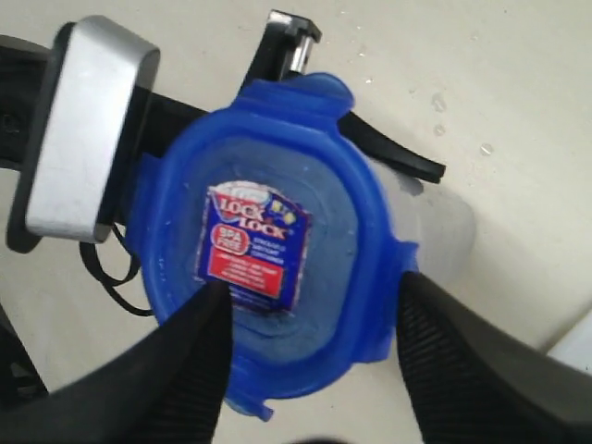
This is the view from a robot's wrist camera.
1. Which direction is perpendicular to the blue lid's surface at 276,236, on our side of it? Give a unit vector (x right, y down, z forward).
[-0.45, 0.02, -0.89]
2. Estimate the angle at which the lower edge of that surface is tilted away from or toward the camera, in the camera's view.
Away by 3°
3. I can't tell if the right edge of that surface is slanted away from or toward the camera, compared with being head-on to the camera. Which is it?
Toward
